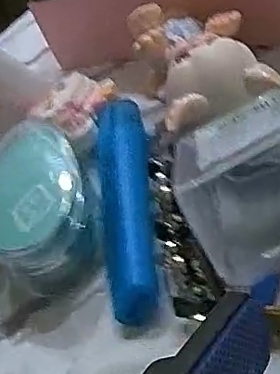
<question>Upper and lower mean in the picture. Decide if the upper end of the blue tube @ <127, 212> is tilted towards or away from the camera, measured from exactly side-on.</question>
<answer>Away from the camera.</answer>
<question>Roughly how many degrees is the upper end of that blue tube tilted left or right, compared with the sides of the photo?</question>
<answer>Left by 5°.</answer>
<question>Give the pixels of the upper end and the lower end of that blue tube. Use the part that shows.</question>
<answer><122, 99> and <141, 324></answer>
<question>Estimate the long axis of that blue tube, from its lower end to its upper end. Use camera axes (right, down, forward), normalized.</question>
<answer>[-0.06, -0.69, 0.72]</answer>
